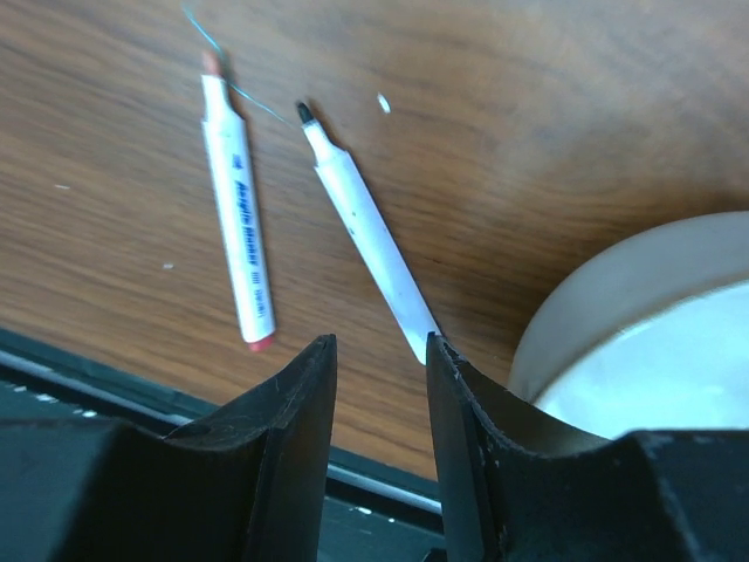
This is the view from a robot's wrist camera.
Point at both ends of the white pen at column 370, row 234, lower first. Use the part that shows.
column 435, row 358 and column 300, row 101
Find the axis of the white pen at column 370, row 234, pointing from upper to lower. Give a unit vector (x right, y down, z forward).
(0.45, 0.81, 0.38)
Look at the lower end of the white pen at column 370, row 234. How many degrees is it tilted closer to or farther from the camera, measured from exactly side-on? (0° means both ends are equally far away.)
farther from the camera by 19 deg
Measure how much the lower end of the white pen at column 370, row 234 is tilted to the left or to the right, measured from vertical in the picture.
to the right by 28 deg
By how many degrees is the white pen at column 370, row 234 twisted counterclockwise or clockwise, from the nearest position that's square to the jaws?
counterclockwise by 28 deg
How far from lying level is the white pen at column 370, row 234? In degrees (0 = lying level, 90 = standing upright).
0 deg
